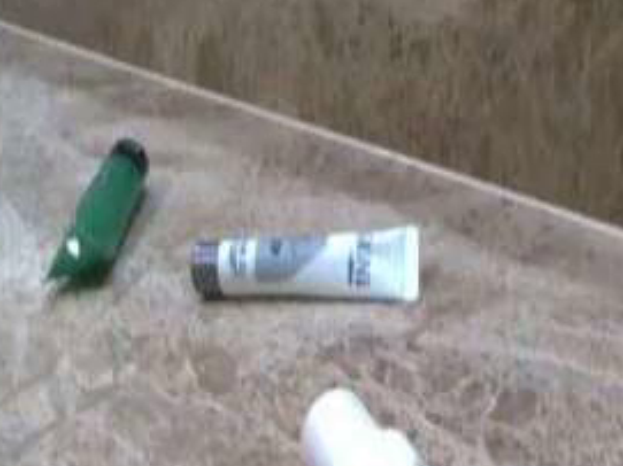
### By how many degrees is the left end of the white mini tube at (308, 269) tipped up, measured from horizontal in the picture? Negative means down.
-1

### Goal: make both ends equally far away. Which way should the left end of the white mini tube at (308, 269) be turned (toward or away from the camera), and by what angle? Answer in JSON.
{"turn": "toward", "degrees": 8}

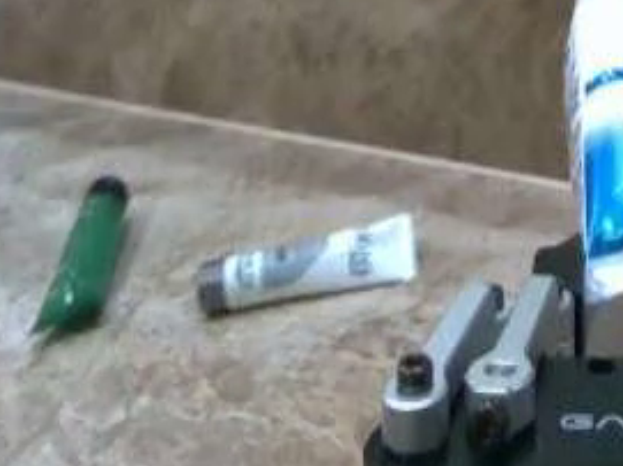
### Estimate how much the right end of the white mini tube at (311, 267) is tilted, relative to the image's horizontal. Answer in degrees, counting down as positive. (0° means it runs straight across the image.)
-10

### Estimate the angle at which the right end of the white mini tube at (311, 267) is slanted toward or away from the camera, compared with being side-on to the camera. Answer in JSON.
{"direction": "toward", "degrees": 3}

